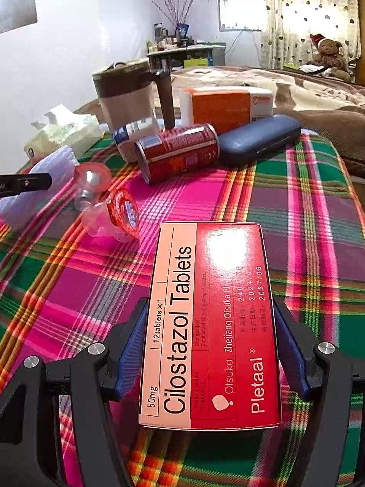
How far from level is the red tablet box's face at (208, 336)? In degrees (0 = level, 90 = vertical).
3 degrees
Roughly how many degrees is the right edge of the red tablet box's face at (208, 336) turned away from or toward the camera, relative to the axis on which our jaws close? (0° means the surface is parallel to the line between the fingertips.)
2 degrees toward
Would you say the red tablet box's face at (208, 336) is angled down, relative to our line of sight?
No
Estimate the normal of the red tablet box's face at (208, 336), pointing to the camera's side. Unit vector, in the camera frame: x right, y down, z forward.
x=-0.11, y=-0.64, z=-0.76
